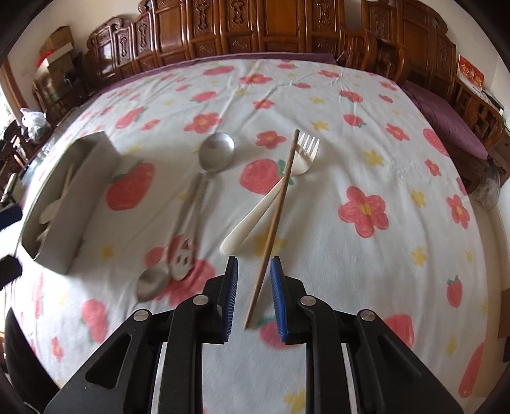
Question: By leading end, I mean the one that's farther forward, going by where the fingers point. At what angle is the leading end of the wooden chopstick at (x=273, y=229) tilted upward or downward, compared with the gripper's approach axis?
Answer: Up by 50 degrees.

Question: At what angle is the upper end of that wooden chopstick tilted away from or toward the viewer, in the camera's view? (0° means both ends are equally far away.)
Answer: Away by 29 degrees.

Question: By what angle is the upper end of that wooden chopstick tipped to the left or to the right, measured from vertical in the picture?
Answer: Right by 15 degrees.

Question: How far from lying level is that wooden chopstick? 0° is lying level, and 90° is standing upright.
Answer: 3 degrees.

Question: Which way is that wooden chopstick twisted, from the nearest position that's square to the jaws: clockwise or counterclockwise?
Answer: CW.

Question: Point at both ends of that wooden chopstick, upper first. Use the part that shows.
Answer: (x=297, y=129) and (x=245, y=329)

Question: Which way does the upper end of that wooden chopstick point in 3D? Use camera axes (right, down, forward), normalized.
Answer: x=0.27, y=-0.85, z=0.44

